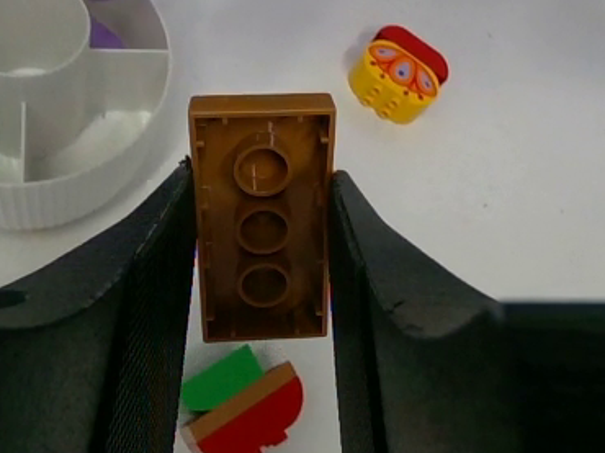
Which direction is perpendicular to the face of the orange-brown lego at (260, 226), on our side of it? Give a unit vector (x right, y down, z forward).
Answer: x=0.08, y=0.53, z=-0.84
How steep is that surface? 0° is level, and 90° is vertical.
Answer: 52 degrees
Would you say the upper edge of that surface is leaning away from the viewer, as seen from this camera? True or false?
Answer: false
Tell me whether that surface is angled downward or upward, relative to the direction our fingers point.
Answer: up
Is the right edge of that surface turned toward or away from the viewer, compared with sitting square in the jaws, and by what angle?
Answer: 4 degrees away
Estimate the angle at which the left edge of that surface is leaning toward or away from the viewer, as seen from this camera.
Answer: 2 degrees toward
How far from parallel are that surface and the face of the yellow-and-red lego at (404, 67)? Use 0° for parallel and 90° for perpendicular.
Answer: 51 degrees
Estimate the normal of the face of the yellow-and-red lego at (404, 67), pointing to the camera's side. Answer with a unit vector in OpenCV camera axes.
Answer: x=0.31, y=-0.30, z=-0.90
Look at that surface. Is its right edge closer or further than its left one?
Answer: further
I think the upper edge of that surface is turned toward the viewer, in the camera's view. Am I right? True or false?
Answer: false
